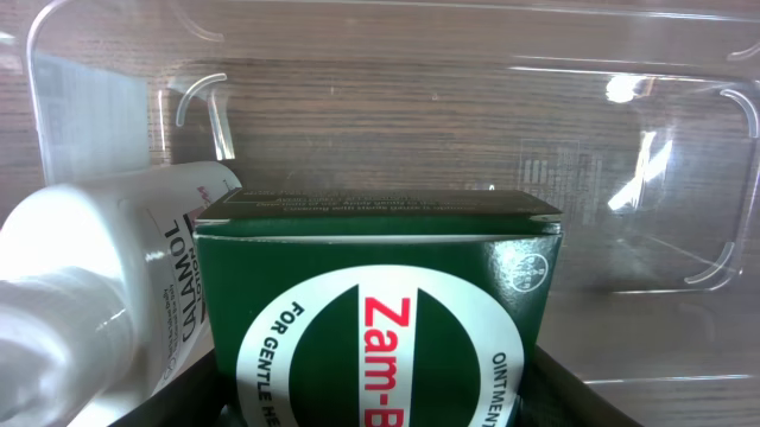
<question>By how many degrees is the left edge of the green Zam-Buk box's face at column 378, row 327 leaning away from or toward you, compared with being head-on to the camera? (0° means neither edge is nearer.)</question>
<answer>2° toward</answer>
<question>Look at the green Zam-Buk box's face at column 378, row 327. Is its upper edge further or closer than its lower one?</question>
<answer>closer</answer>
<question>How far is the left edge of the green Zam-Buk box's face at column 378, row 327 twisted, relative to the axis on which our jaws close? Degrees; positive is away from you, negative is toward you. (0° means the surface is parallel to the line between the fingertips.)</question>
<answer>-2</answer>
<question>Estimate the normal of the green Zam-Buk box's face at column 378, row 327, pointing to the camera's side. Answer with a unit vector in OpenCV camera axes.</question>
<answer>x=0.03, y=0.32, z=-0.95</answer>
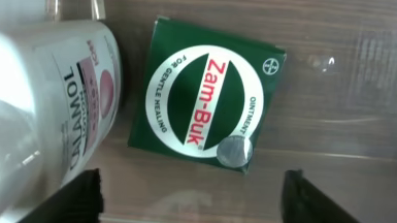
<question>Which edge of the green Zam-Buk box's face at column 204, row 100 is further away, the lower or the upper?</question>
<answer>lower</answer>
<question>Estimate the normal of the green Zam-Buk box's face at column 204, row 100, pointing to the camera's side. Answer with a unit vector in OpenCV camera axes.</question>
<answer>x=0.00, y=0.34, z=-0.94</answer>
